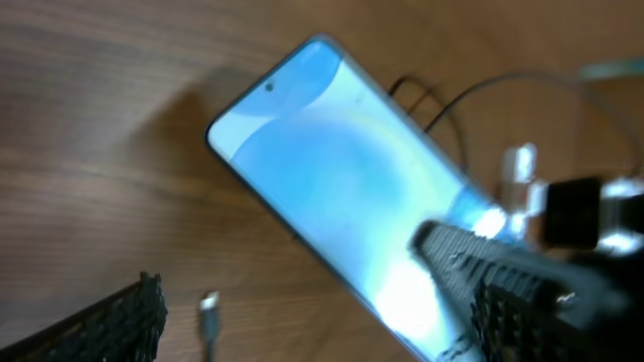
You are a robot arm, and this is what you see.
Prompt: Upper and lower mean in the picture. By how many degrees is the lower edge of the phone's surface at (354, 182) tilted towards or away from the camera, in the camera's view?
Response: Towards the camera by 7 deg.

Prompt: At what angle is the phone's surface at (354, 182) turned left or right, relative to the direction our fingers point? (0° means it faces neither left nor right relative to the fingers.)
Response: Right by 14 deg.

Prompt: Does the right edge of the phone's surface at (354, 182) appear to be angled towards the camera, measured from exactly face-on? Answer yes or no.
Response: No.

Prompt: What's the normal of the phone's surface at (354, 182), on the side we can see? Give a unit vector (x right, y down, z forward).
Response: [0.20, -0.11, -0.97]

